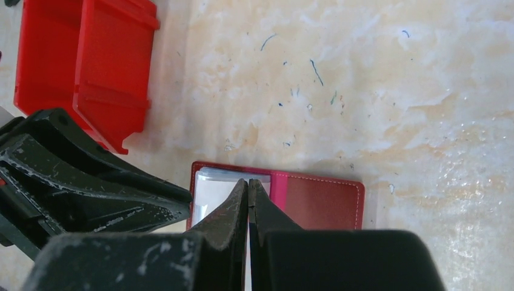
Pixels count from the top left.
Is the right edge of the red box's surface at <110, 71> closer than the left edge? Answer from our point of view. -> no
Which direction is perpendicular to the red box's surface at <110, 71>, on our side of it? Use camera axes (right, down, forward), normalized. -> [0.94, 0.12, -0.32]
